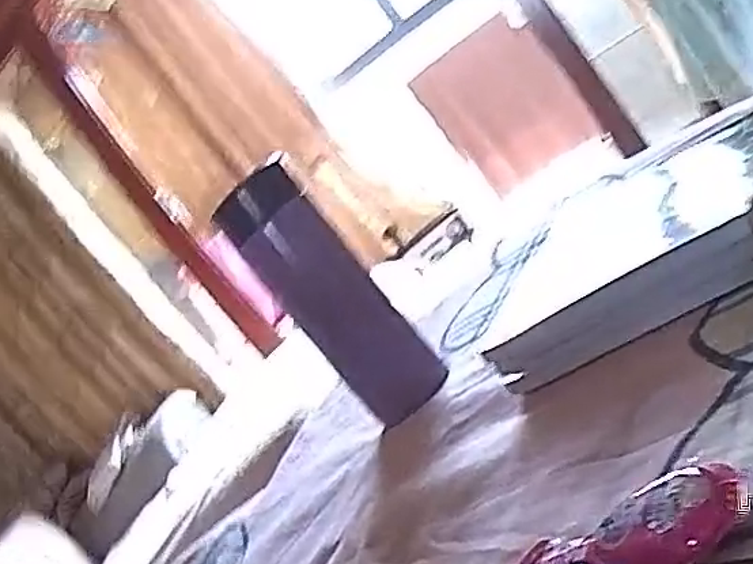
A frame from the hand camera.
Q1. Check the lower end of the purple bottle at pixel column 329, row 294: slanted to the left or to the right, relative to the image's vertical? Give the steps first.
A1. Ends: lower column 422, row 405; upper column 241, row 182
Result: To the right.

